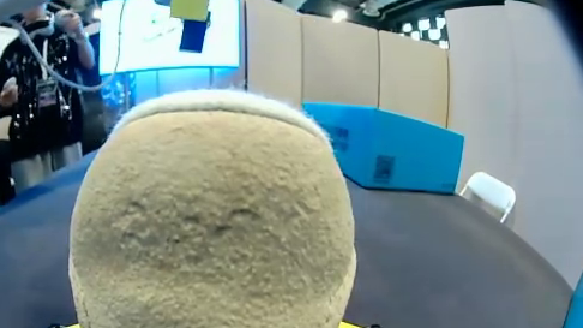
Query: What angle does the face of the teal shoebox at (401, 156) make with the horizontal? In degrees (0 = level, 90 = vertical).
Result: 88 deg
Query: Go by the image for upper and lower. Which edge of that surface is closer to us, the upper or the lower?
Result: Upper
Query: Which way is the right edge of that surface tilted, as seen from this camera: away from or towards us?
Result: Away
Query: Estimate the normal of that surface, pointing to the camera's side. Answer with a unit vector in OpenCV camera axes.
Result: [0.28, 0.27, -0.92]
